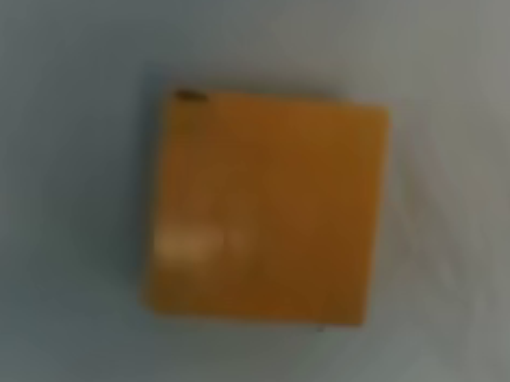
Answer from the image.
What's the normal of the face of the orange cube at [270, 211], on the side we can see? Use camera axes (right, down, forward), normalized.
(0.08, 0.00, -1.00)
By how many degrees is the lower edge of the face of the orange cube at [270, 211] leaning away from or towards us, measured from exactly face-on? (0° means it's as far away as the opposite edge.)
1° away
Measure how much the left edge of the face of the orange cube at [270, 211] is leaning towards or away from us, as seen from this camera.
5° towards
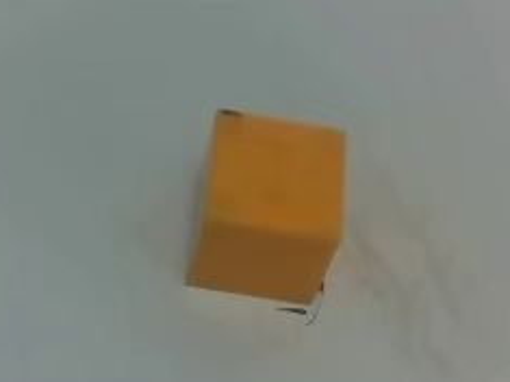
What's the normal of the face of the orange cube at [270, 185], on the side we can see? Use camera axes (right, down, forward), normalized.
(0.11, -0.56, -0.82)
